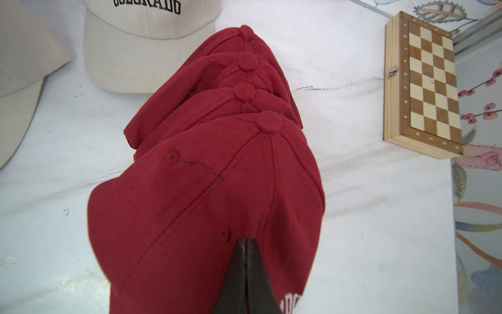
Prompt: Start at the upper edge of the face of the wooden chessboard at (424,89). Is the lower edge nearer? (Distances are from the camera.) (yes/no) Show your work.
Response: Normal (right, down, forward): [0.21, -0.19, -0.96]
Result: yes

